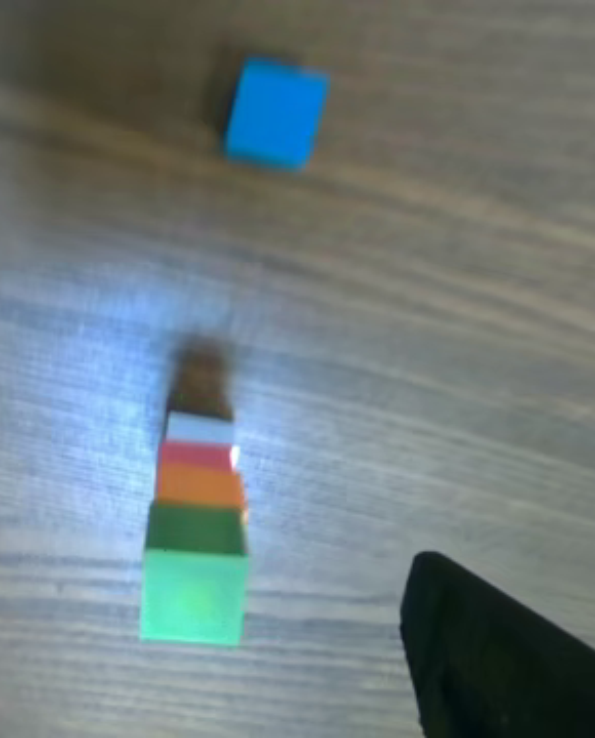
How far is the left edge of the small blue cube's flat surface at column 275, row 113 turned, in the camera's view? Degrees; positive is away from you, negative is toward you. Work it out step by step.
Normal (right, down, forward): (0.12, 0.25, -0.96)
Result: -5
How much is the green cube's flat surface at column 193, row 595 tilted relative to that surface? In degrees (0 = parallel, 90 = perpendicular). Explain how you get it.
Normal (right, down, forward): (0.16, 0.23, -0.96)
Other normal: (0.12, 0.25, -0.96)
Result: 3°
